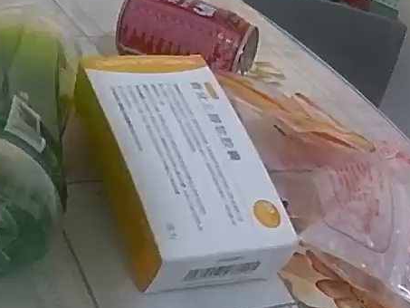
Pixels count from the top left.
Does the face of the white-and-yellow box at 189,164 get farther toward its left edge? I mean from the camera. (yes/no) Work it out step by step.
Normal (right, down, forward): [0.36, -0.63, -0.69]
Result: No.

